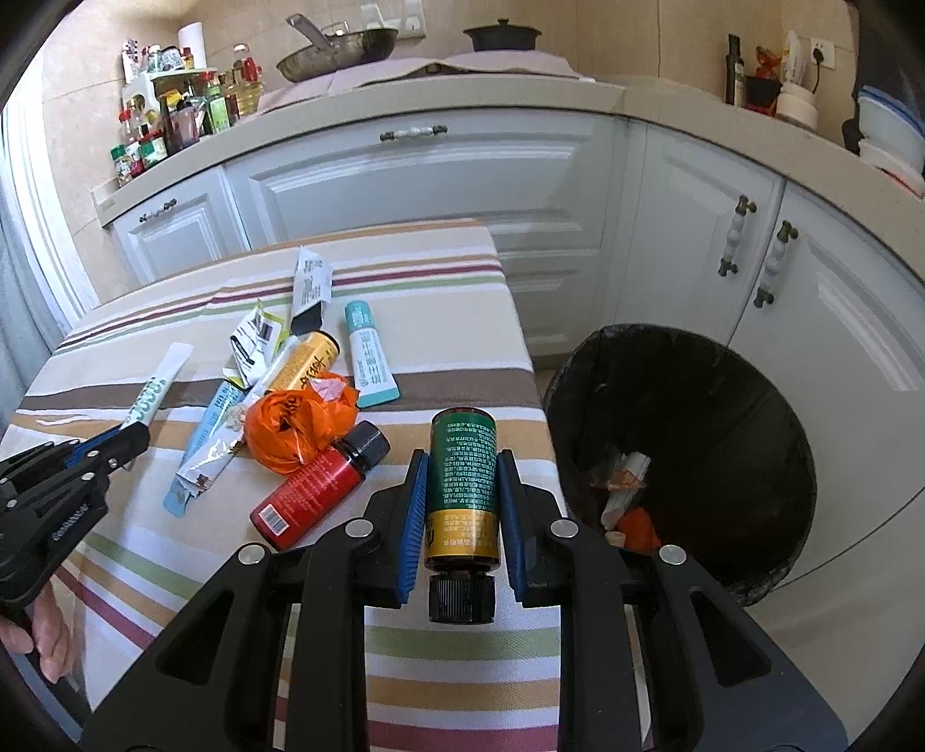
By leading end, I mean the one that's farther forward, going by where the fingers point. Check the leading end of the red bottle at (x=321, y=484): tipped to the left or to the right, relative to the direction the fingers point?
right

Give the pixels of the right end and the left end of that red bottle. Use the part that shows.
(x=380, y=431) and (x=263, y=537)

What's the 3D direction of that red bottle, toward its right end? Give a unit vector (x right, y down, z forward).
[0.62, -0.57, 0.54]

